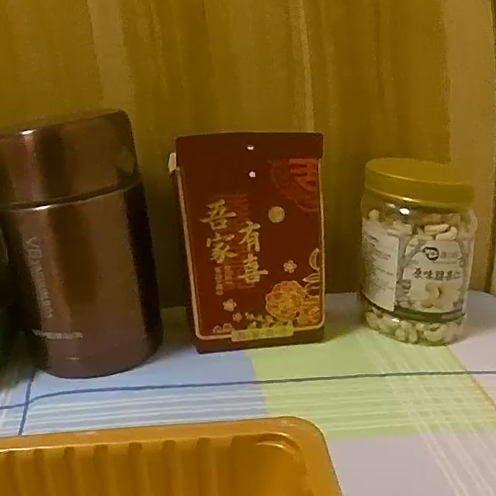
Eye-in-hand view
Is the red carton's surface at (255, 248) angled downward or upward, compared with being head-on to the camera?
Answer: Down.
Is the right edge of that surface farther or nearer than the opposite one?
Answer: Farther.
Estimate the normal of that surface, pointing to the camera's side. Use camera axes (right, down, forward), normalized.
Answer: x=0.22, y=0.30, z=-0.93
